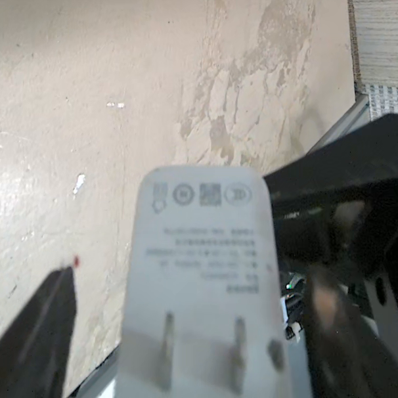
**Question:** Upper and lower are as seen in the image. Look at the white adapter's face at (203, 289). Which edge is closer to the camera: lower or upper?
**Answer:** Lower

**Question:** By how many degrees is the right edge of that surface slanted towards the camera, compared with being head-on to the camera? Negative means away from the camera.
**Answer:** 0

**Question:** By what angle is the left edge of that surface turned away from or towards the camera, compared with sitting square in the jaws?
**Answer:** 1 degree away

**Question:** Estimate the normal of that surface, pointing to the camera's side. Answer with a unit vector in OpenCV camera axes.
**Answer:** x=-0.01, y=-0.49, z=-0.87

